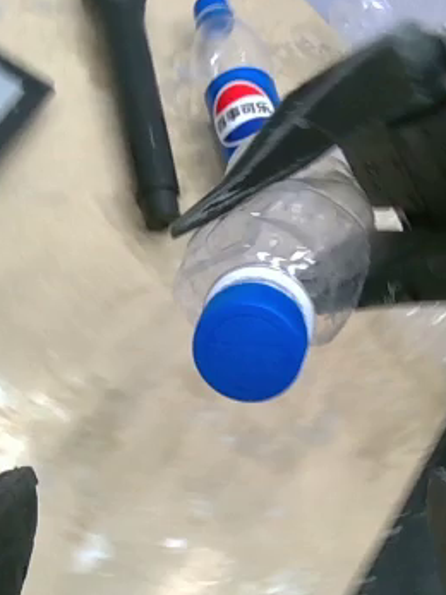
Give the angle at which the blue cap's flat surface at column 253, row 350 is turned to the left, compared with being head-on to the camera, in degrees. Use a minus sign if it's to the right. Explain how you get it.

Normal (right, down, forward): [-0.15, 0.26, -0.95]
Result: 7

